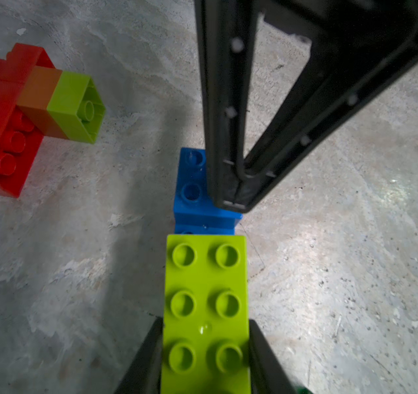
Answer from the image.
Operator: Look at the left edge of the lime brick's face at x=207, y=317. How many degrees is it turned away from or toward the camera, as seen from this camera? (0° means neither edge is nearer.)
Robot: toward by 2 degrees
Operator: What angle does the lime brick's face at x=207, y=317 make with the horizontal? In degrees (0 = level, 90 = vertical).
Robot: 4 degrees
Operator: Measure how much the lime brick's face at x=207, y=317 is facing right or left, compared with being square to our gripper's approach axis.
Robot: right by 2 degrees
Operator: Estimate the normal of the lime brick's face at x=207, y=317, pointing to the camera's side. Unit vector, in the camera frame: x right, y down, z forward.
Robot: x=0.04, y=-0.29, z=-0.96
